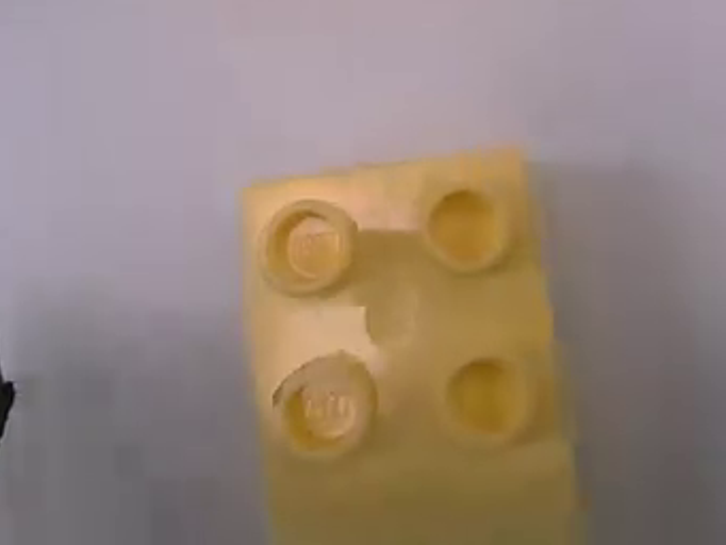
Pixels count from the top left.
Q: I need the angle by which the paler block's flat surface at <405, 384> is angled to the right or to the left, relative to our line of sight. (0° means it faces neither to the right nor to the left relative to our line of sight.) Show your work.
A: Normal (right, down, forward): (-0.09, 0.03, -1.00)
Result: left by 2°
